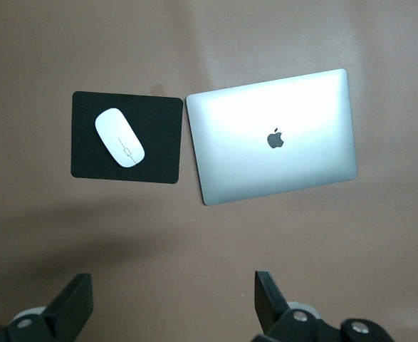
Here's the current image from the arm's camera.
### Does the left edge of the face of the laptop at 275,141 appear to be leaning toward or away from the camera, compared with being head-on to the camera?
toward

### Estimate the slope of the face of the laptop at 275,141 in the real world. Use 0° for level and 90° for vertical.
0°

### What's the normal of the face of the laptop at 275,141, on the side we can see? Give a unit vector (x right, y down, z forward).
[0.08, 0.10, -0.99]

